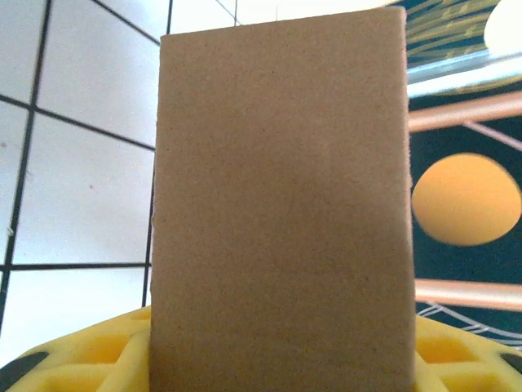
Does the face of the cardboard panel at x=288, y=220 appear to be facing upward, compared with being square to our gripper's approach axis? yes
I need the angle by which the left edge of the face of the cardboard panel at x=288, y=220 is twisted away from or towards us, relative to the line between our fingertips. away by 8°
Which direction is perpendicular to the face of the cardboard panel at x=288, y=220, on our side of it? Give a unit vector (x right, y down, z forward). (-0.14, -0.04, -0.99)
